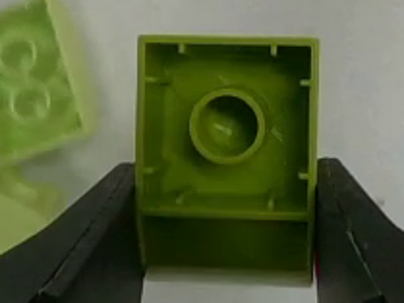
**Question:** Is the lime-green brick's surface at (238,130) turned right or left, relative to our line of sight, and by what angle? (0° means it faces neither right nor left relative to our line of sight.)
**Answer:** 7° left.

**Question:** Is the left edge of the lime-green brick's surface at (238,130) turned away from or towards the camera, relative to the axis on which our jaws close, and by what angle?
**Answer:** 6° away.

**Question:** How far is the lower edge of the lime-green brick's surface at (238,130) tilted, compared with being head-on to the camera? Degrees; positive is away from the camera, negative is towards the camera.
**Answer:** 0

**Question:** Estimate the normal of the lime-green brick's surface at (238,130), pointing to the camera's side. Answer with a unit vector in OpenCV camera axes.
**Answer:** x=-0.17, y=0.02, z=-0.98

